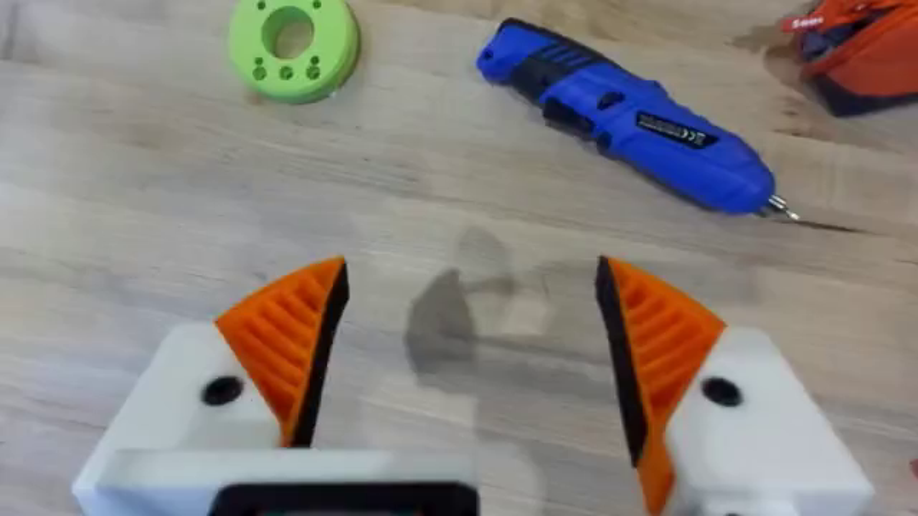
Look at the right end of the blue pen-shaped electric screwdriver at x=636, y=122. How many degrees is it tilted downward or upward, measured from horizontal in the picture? Down by 31 degrees.
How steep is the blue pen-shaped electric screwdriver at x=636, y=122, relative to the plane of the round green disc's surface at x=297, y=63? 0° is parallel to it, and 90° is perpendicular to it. 4 degrees.
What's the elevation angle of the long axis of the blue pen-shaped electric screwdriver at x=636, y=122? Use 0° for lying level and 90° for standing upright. 5 degrees.
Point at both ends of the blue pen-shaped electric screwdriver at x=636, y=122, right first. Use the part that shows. x=796, y=218 and x=490, y=34
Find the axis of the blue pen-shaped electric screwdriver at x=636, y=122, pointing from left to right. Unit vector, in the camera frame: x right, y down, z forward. (0.81, 0.57, -0.17)
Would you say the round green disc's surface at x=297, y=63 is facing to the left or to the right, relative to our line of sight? Left.
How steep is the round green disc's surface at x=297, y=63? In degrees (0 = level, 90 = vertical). 1 degree.
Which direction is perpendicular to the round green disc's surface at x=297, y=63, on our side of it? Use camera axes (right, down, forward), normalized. (-0.10, -0.04, -0.99)
